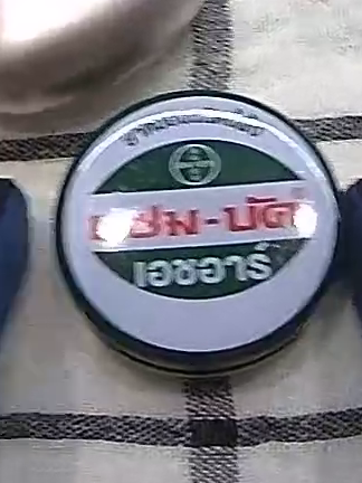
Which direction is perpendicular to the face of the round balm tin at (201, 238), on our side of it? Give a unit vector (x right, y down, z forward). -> (-0.04, -0.22, -0.97)
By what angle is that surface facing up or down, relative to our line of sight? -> up by 13 degrees
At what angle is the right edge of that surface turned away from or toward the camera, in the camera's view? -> toward the camera by 1 degree
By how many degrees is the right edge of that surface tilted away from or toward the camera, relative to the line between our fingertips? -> toward the camera by 3 degrees
